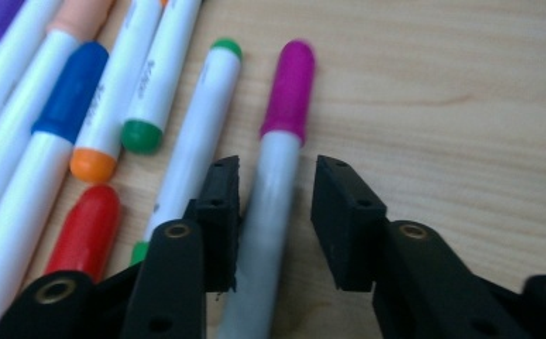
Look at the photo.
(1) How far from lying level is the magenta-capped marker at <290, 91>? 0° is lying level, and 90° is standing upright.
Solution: 3 deg.
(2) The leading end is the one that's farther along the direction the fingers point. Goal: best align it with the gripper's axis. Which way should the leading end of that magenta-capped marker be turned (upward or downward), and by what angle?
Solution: Turn it down by 46 deg.
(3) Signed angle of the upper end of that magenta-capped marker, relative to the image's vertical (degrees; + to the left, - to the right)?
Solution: -11
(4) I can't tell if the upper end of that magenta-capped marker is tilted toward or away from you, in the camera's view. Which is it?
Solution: Away.
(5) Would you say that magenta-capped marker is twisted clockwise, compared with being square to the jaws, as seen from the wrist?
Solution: Yes.
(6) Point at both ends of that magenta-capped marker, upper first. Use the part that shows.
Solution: <300, 40> and <281, 139>
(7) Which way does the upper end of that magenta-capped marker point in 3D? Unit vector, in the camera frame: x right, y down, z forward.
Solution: (0.18, -0.88, 0.45)
